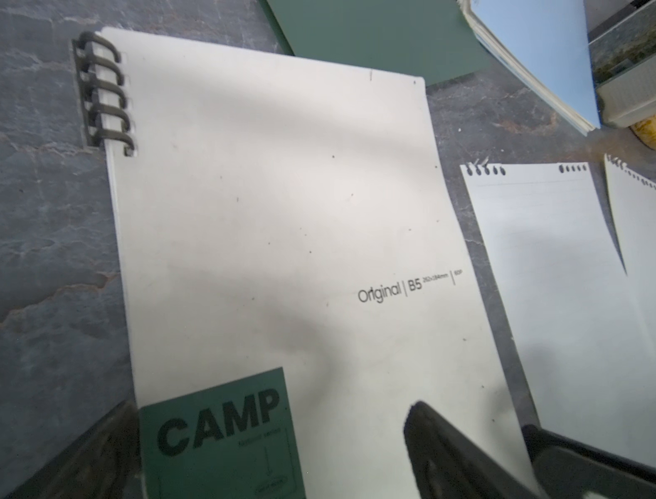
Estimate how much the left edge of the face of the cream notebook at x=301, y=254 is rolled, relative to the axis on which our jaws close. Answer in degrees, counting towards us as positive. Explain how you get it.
Normal (right, down, forward): [0.51, -0.25, -0.82]
Line between the fingertips: [0.98, 0.00, 0.19]
Result: 21
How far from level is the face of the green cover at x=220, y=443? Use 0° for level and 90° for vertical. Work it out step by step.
Normal (right, down, forward): [0.47, -0.28, -0.84]
Up: [0.52, -0.23, -0.82]
Result: 4 degrees
